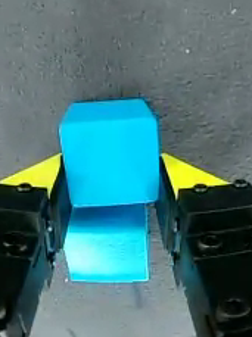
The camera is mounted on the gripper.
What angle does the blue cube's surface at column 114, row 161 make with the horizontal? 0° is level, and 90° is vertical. 6°.
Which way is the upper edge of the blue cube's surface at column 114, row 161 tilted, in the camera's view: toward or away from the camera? Toward.
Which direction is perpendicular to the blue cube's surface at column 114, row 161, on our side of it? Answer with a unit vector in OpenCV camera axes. [0.03, 0.38, -0.92]
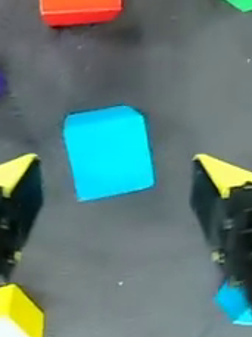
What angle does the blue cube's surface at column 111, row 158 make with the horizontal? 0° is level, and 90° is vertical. 0°.
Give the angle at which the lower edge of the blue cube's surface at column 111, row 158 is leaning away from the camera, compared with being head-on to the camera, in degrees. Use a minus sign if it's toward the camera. 17
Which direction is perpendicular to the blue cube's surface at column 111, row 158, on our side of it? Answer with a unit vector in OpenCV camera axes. [0.16, 0.31, -0.94]
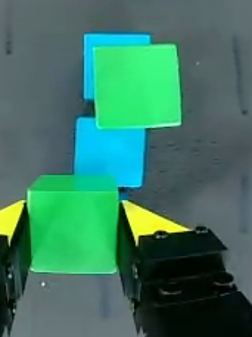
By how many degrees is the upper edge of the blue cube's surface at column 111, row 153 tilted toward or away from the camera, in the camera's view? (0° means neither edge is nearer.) 6° toward.
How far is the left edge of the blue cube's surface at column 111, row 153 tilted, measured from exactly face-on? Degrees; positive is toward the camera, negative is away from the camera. 2
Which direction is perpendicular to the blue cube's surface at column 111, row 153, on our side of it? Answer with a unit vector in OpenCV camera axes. [0.08, 0.15, -0.99]
